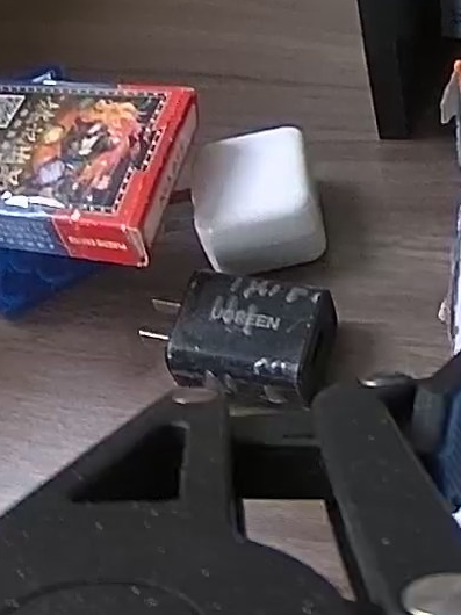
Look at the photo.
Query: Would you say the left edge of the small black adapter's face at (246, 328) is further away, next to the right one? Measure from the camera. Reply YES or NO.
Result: YES
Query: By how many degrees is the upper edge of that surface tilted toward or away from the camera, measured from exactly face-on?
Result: 35 degrees away from the camera
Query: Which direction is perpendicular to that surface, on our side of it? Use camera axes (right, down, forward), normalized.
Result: (-0.26, -0.58, -0.77)
